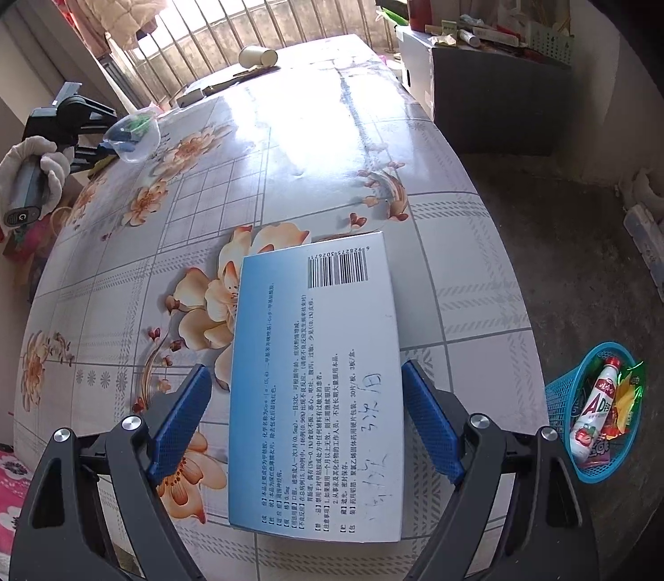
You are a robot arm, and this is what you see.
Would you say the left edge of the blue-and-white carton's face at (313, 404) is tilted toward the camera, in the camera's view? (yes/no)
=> no
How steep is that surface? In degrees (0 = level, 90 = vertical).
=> 2 degrees
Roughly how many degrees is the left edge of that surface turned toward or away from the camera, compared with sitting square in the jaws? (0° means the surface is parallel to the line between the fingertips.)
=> away by 18 degrees
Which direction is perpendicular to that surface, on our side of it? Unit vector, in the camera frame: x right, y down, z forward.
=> (-0.21, -0.44, -0.87)
